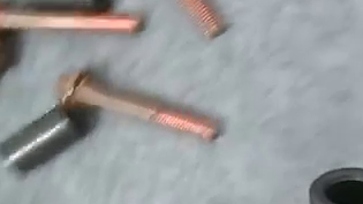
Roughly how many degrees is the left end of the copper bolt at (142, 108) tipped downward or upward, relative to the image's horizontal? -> 17° upward
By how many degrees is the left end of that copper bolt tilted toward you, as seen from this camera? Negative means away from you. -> -22
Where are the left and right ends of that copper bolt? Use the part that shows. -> (57, 83) and (218, 131)
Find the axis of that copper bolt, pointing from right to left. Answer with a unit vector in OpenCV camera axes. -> x=-0.91, y=-0.27, z=0.31
